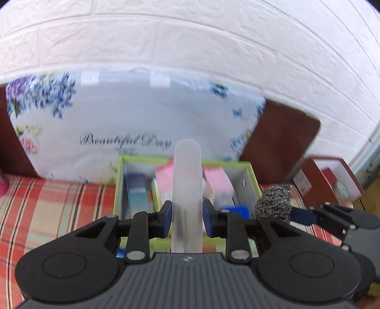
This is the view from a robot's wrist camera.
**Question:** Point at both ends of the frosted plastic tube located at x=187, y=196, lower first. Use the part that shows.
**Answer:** x=187, y=253 and x=187, y=139

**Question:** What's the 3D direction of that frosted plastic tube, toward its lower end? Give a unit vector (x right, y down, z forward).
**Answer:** x=0.01, y=0.90, z=-0.43

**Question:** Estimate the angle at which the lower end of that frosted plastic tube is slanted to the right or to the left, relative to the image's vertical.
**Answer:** 0°

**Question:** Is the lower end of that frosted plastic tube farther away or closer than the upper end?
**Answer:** Closer

